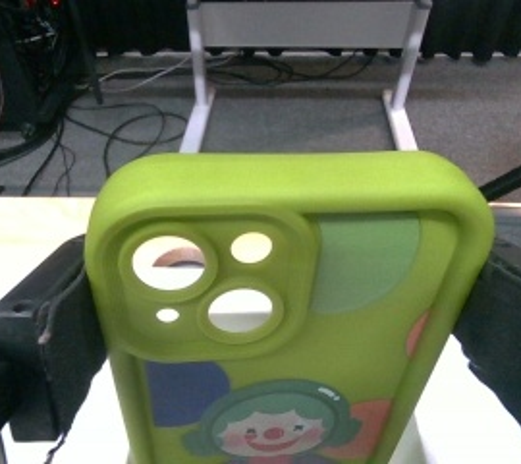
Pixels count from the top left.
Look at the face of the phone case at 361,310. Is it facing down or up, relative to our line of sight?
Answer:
Down
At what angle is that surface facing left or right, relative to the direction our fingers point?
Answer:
4 deg right
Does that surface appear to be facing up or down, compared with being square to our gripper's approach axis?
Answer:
Down
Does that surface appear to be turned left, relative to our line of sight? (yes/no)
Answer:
No
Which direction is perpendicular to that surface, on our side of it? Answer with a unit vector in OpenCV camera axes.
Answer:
[0.11, 0.52, -0.84]
